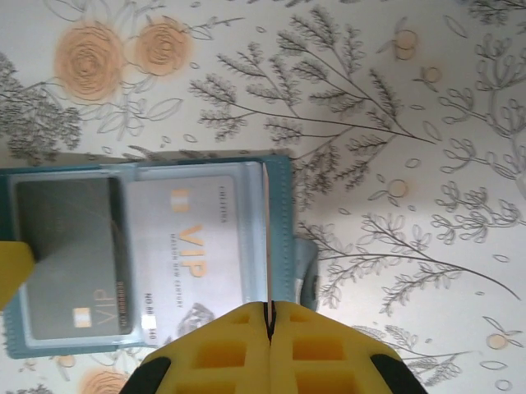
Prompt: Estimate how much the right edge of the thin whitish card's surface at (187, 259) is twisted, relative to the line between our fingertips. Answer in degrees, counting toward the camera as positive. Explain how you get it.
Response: Normal (right, down, forward): (-0.11, 0.11, -0.99)
Line between the fingertips: (1.00, -0.02, -0.01)
Result: 6

